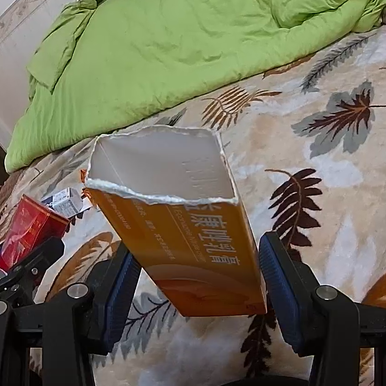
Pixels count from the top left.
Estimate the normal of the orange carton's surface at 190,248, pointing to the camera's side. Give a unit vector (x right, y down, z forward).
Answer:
[-0.09, 0.71, -0.70]
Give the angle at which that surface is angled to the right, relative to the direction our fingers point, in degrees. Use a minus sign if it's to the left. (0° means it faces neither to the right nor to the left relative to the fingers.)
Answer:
-5
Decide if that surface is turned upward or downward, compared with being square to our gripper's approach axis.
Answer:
down
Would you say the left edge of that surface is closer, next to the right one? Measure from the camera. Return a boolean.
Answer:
false
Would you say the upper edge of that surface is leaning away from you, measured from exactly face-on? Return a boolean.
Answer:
false
